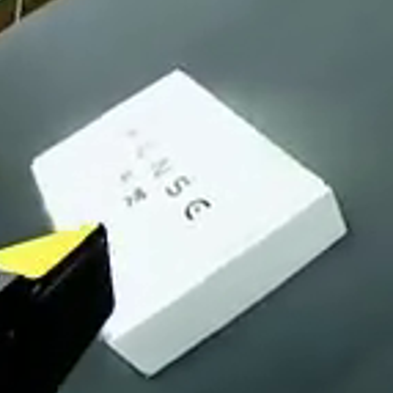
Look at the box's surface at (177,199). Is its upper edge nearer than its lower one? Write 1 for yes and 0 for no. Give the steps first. Normal (right, down, forward): [-0.40, -0.66, -0.64]
Result: 0
